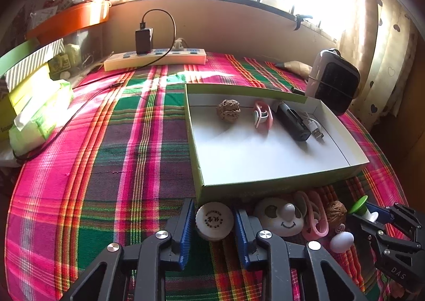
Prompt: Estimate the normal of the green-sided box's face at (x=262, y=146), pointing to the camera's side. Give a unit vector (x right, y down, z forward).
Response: (0.14, -0.65, -0.74)

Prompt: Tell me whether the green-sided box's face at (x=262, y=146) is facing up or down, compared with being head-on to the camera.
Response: up

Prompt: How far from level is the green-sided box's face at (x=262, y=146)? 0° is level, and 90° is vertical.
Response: 1 deg

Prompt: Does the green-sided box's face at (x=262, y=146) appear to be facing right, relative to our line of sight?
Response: yes

